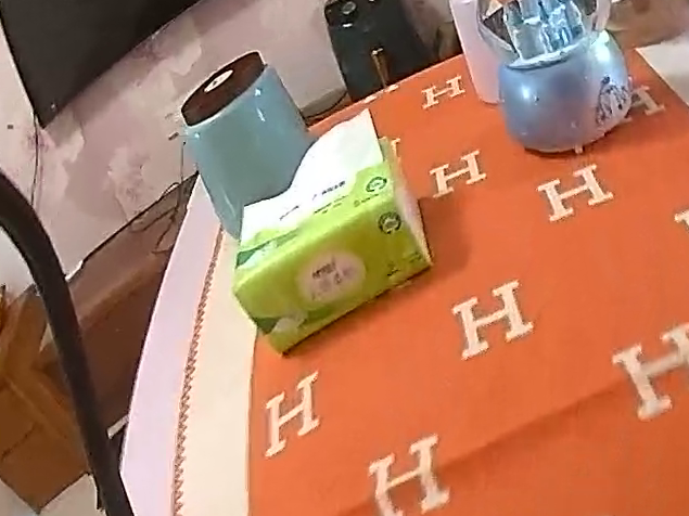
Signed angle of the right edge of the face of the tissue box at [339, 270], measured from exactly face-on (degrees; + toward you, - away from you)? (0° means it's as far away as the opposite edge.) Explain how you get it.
Normal (right, down, forward): x=0.00, y=0.50, z=-0.87
Result: 0
